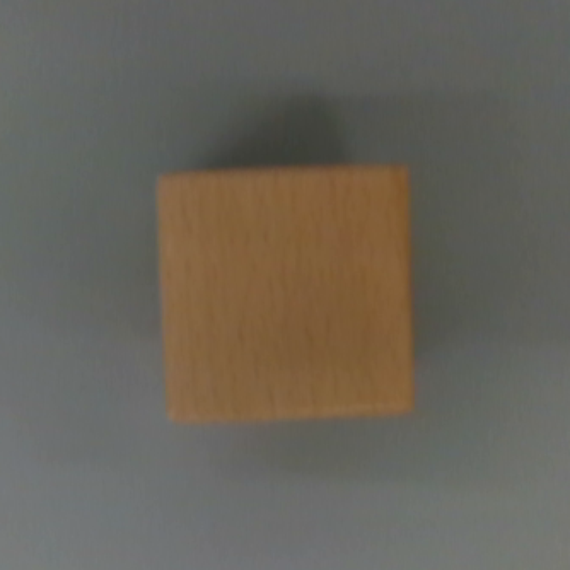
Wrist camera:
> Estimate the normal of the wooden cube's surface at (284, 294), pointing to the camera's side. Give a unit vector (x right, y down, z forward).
(0.11, -0.01, -0.99)
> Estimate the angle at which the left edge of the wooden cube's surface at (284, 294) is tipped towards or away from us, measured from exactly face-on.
towards us by 6 degrees
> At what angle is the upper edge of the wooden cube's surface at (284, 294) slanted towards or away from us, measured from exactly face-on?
0 degrees
